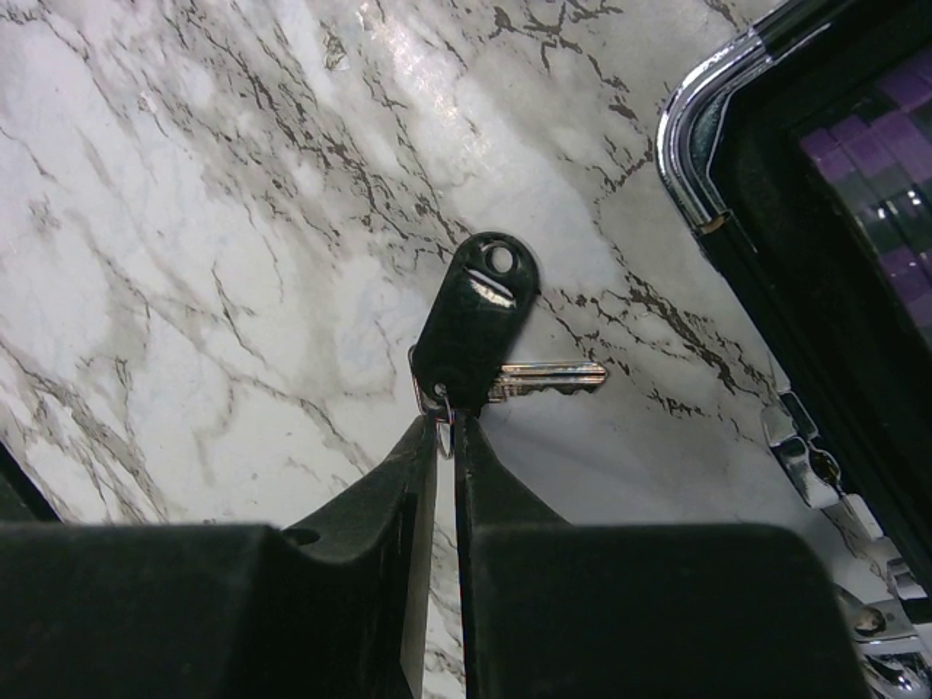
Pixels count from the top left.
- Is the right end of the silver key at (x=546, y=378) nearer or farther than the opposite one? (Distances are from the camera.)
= nearer
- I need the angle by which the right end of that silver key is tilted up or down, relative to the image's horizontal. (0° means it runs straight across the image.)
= 4 deg up
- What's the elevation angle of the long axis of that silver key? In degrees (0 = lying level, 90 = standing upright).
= 5 deg
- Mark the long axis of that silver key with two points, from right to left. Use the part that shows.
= (x=608, y=374) and (x=487, y=382)
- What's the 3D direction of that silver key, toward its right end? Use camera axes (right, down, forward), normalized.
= [0.92, -0.08, -0.39]
